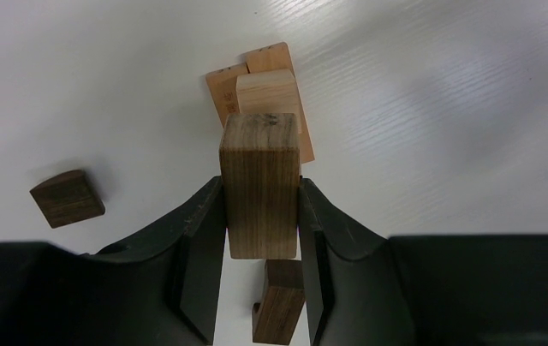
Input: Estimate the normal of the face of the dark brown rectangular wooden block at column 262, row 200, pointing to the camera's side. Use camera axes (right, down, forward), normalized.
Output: (-0.02, 0.54, -0.84)
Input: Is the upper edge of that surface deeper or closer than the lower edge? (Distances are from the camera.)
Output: closer
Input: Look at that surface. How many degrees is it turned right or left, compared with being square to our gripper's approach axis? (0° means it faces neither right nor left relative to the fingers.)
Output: left by 1 deg
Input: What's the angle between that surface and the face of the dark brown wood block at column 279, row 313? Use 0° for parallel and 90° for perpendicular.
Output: 6 deg
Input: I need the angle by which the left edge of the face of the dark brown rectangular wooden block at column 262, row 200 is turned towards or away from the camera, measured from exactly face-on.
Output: away from the camera by 3 deg
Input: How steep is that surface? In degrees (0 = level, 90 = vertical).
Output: 7 deg
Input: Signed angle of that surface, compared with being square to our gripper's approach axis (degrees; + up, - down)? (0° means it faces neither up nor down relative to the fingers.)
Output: 22
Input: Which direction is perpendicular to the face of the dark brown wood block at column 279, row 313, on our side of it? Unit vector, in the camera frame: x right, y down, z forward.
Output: (0.04, 0.46, -0.88)
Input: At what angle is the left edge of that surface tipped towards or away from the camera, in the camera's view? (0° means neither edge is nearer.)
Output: towards the camera by 5 deg
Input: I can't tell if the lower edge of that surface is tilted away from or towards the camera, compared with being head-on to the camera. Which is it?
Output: away from the camera
